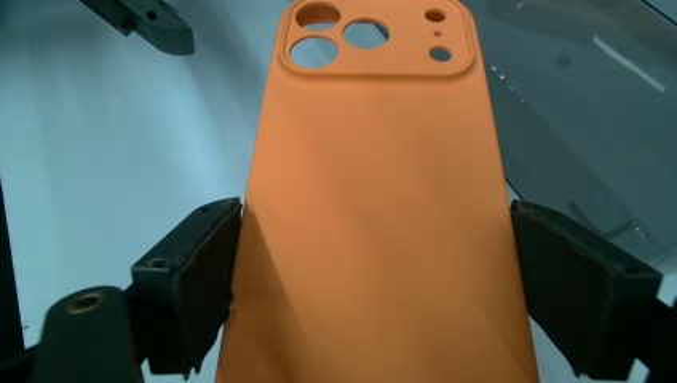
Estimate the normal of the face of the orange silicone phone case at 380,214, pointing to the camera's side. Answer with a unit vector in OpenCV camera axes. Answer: [-0.05, -0.42, -0.91]
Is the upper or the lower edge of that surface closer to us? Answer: the lower edge
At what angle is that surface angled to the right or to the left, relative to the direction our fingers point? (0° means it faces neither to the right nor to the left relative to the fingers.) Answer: 5 degrees to the left
